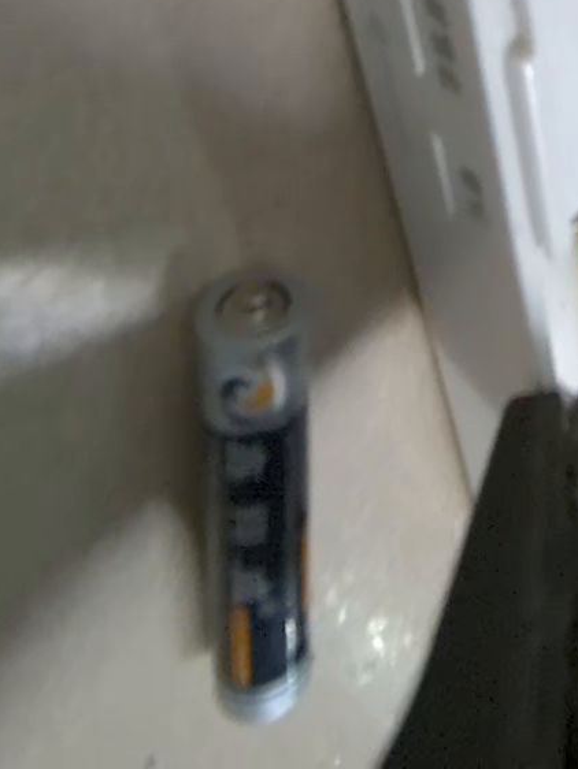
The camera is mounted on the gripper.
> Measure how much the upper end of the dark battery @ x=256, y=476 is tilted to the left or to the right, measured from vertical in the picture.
to the left by 1°
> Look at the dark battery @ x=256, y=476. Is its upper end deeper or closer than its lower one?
closer
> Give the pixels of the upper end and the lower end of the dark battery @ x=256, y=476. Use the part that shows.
x=252, y=269 and x=261, y=723
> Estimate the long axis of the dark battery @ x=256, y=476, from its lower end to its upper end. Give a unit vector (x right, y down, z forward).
[-0.06, -0.78, -0.63]
